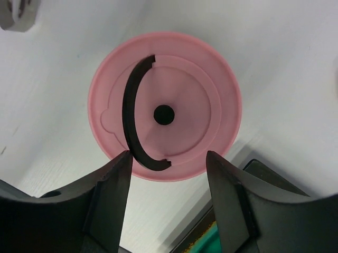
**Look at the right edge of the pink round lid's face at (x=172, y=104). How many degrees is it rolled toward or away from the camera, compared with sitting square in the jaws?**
toward by 3 degrees

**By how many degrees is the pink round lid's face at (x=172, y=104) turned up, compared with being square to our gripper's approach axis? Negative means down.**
32

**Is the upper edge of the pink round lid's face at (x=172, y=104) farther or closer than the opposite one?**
closer

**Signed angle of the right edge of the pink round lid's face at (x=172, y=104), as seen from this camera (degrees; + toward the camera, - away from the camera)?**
2

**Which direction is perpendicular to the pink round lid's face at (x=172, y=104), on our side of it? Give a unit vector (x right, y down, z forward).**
x=-0.06, y=0.30, z=-0.95

